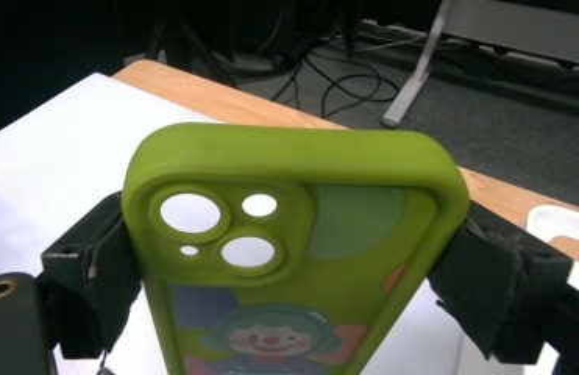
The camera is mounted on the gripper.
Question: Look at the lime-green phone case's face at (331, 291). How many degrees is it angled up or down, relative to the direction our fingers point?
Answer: down by 19°

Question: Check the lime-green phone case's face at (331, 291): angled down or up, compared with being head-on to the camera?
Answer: down

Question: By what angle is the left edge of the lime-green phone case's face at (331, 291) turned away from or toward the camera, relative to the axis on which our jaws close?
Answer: 0°

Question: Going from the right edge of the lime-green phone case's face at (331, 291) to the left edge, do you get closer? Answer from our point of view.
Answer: yes

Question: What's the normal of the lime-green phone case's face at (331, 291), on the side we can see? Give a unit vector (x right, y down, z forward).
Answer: [0.10, 0.61, -0.79]

